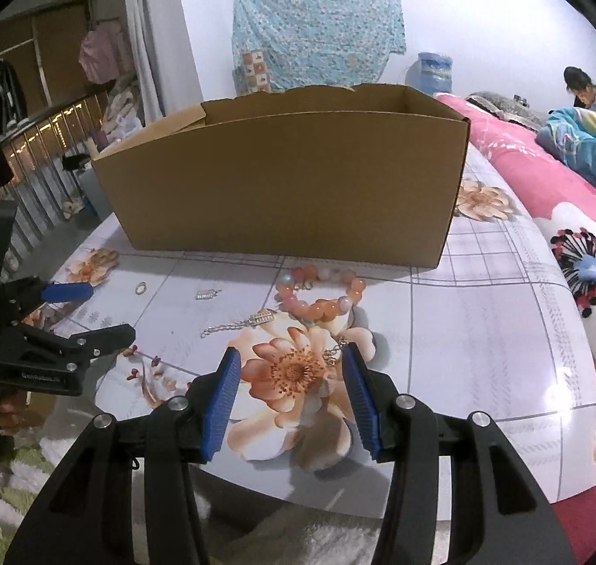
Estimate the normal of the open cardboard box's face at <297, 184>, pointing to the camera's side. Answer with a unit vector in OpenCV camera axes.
x=-0.22, y=0.77, z=-0.61
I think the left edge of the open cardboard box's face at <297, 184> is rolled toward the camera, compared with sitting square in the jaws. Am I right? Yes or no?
No.
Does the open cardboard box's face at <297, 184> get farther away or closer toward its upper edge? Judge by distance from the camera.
Closer.
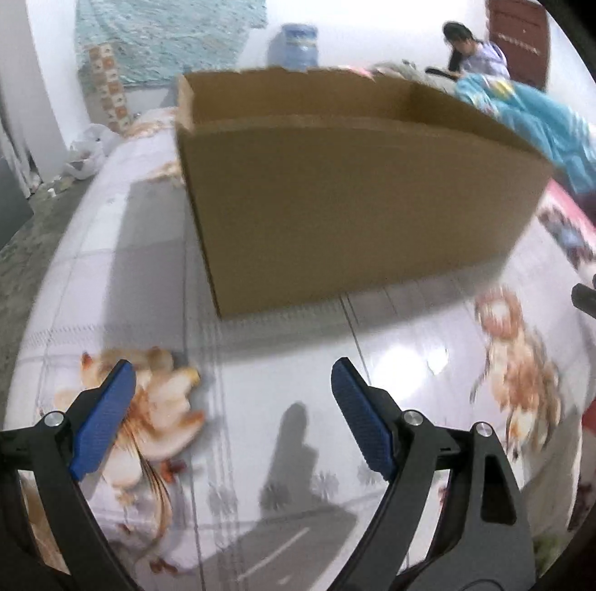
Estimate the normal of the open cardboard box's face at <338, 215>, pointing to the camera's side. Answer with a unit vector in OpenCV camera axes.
x=0.29, y=0.80, z=-0.53
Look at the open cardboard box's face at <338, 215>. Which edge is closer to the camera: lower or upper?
Upper.
